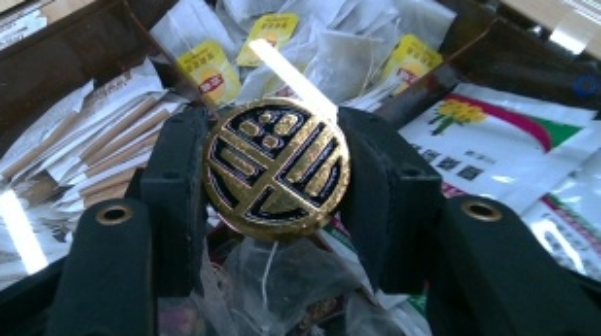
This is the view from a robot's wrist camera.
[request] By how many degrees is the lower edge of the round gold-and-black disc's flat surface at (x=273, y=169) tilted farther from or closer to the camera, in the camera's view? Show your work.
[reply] Normal (right, down, forward): x=0.05, y=-0.44, z=-0.90
Result: 26° closer to the camera.
